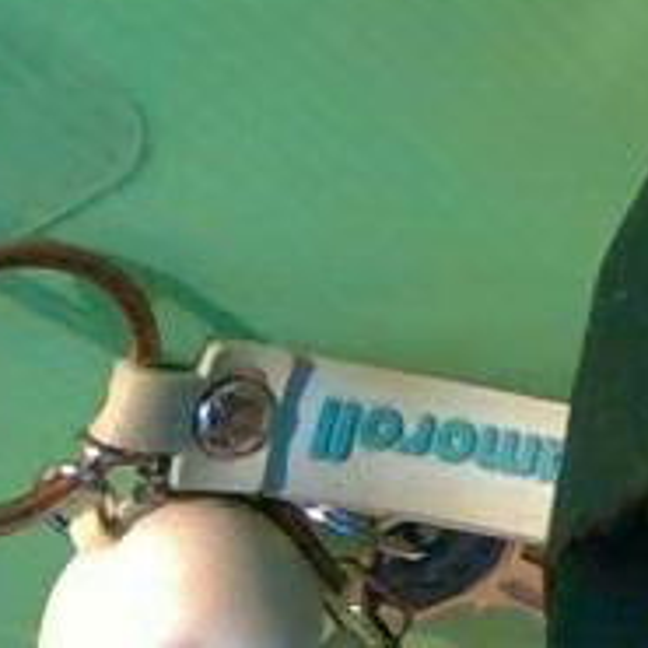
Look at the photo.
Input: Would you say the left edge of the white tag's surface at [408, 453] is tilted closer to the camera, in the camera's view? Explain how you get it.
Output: Normal (right, down, forward): [0.25, 0.14, -0.96]
Result: Yes.
